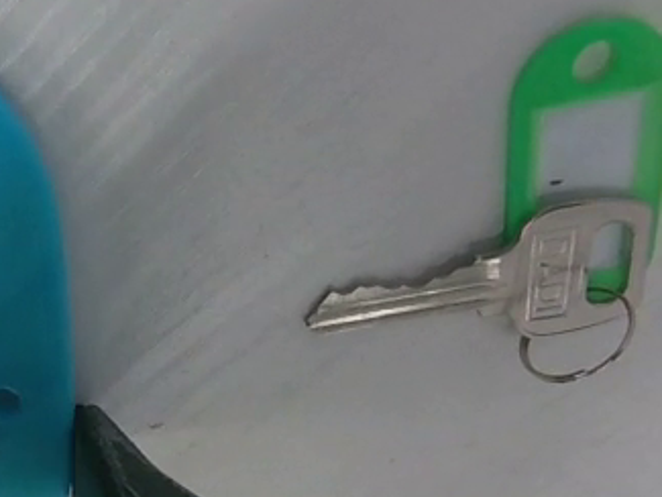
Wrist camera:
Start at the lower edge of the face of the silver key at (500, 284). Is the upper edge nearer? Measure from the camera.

Yes.

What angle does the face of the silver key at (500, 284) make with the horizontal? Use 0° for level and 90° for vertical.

5 degrees.

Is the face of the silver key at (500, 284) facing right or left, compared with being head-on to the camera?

Right.

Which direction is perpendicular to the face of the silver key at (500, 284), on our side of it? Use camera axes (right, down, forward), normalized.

(0.25, 0.39, -0.89)

